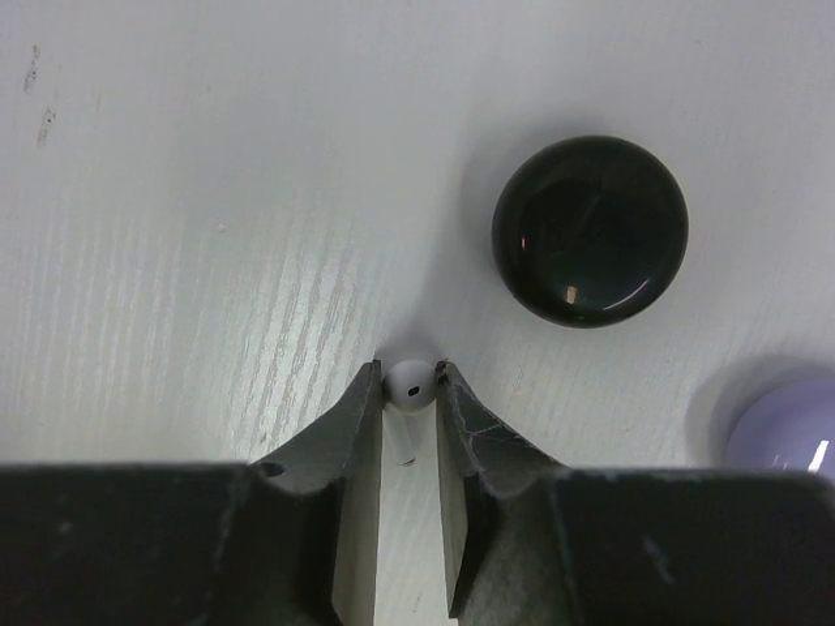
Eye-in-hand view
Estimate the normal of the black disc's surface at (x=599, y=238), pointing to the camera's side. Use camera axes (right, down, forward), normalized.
[-0.04, 0.14, -0.99]
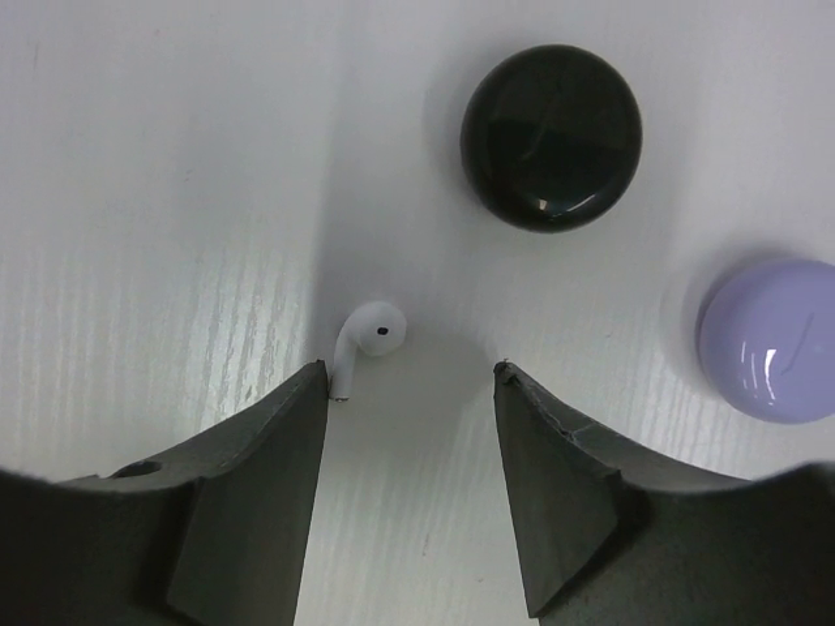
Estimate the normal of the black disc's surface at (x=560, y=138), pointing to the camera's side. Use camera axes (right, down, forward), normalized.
[0.08, 0.10, -0.99]
